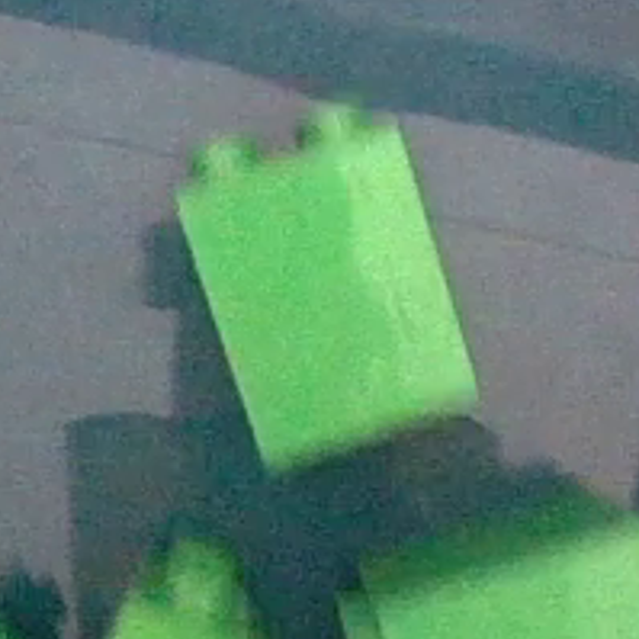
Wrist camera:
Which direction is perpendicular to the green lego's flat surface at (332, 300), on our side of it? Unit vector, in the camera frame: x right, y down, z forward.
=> x=0.04, y=0.03, z=-1.00
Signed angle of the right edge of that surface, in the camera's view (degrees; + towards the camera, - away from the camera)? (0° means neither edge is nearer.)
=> -3
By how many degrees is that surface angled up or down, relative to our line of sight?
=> Down by 1°
